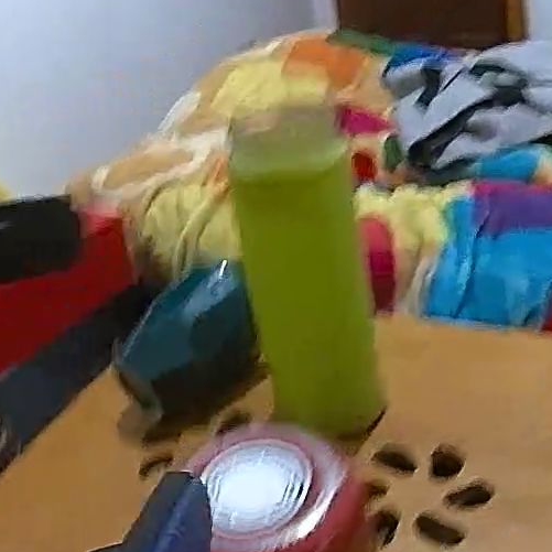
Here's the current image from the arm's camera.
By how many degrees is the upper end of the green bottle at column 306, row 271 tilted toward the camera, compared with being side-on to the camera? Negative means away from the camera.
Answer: 28
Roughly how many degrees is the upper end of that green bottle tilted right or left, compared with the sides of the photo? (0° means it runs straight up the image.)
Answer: 6 degrees left
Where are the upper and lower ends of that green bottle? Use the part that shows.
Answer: column 290, row 105 and column 326, row 438
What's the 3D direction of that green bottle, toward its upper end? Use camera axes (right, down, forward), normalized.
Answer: (-0.12, -0.89, -0.44)
